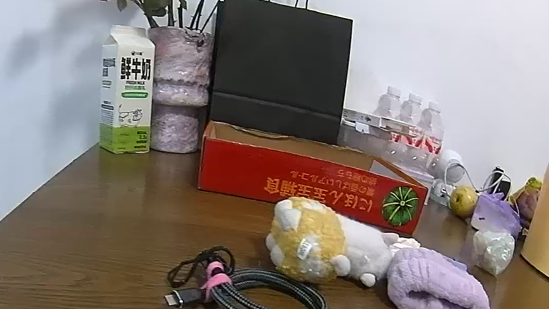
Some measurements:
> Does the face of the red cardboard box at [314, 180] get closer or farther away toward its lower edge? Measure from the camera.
Farther away.
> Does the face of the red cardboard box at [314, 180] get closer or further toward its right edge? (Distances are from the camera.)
Further.
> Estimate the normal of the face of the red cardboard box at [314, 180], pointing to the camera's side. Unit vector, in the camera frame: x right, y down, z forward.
[0.10, 0.22, -0.97]
